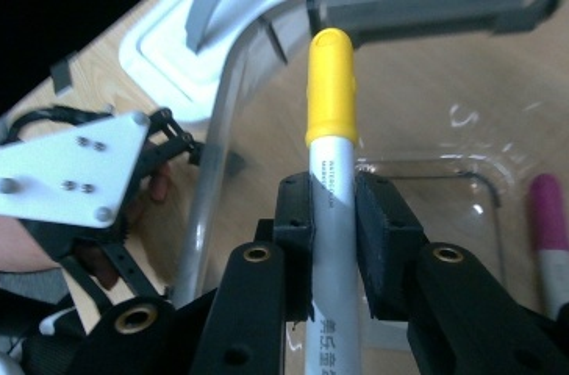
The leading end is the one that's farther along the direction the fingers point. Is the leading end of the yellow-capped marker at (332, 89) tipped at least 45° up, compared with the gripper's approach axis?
Yes.
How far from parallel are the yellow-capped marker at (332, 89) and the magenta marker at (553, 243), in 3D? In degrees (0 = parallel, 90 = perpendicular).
4°.
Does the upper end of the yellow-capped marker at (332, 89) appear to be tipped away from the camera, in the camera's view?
Yes.
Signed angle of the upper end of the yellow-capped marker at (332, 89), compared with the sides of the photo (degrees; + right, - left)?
-1
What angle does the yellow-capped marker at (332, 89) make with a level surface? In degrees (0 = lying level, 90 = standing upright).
2°.
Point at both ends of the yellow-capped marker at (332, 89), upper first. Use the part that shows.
(331, 28) and (333, 145)
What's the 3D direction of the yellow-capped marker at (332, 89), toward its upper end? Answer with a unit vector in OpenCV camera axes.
[0.03, -0.95, 0.31]
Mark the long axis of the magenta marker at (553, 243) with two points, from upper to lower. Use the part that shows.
(542, 174) and (564, 319)
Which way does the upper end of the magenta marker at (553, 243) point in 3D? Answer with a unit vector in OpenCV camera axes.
[0.10, -0.95, 0.31]
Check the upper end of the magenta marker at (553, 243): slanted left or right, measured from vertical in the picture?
Left.
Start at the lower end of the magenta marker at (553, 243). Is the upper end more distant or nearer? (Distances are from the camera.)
More distant.
